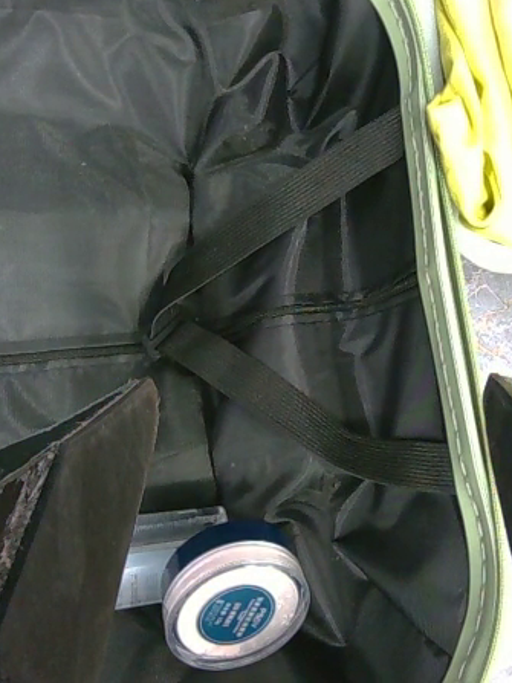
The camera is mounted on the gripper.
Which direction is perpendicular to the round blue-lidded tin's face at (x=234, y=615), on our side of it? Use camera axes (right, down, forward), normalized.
[0.23, 0.39, -0.89]
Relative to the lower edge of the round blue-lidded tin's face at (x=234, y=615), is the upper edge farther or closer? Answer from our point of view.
Closer
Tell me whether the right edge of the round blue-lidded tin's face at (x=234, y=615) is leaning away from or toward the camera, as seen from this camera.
Away
